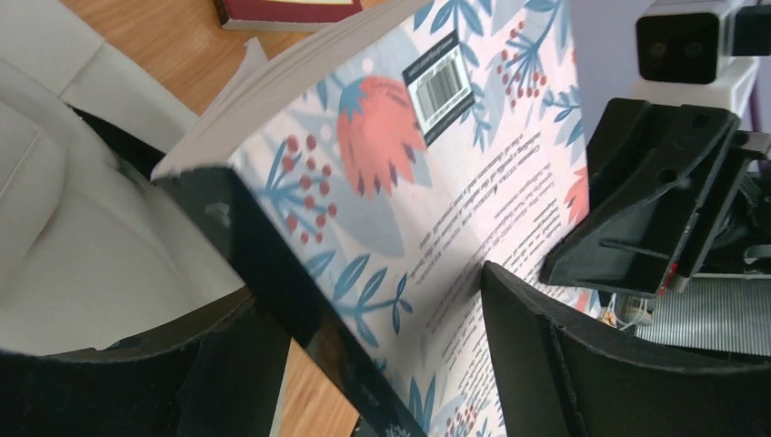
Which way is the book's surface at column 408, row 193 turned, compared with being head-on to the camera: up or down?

Down

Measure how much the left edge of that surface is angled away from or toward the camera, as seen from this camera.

46° toward

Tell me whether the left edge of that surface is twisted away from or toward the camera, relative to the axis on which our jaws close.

Toward

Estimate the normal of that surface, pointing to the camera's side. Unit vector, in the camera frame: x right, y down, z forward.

x=0.67, y=0.19, z=-0.71

